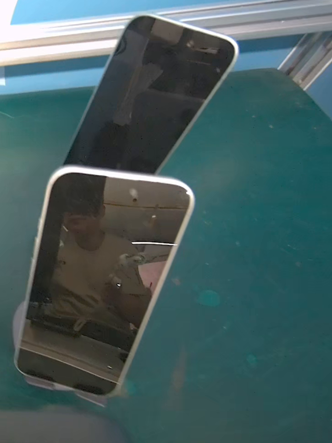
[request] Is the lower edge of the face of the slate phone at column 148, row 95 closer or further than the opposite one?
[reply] Further
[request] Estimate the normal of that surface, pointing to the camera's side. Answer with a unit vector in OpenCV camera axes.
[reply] x=-0.11, y=0.45, z=-0.89
